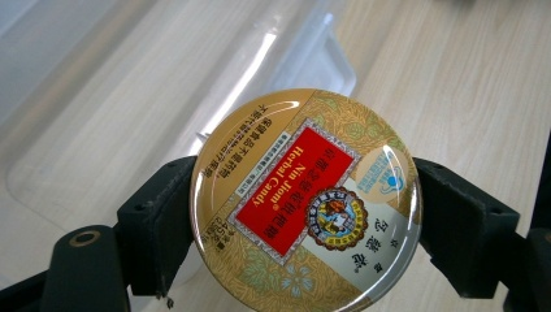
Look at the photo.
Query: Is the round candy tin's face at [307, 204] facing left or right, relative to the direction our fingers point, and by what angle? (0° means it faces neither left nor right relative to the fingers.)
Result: 1° left
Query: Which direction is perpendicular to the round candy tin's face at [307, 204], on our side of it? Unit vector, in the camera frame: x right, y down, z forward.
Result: x=-0.01, y=-0.20, z=-0.98
